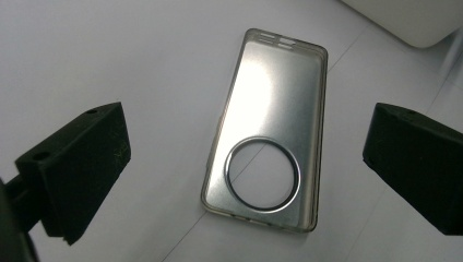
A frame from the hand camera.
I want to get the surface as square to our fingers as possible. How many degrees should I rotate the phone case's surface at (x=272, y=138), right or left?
turn it 7° left
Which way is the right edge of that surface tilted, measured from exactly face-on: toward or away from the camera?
away from the camera
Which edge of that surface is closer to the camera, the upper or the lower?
the lower edge
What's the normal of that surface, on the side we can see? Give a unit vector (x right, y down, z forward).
x=0.10, y=-0.38, z=-0.92
